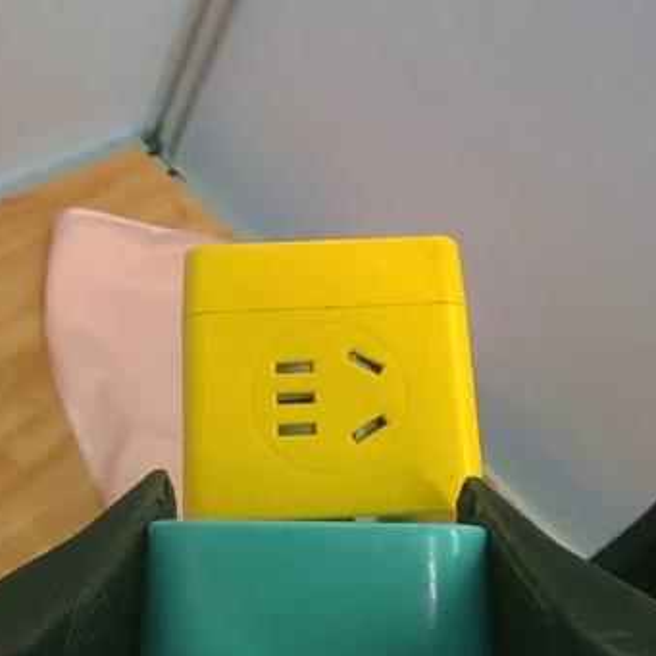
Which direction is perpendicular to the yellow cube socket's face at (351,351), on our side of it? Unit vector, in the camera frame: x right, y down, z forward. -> (0.00, -0.63, -0.77)
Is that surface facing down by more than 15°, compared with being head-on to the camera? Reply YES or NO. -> NO
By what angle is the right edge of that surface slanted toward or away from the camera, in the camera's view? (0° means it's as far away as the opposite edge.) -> away by 2°
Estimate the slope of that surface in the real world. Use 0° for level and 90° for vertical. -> 25°
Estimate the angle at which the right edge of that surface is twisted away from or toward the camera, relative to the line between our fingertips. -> 0°
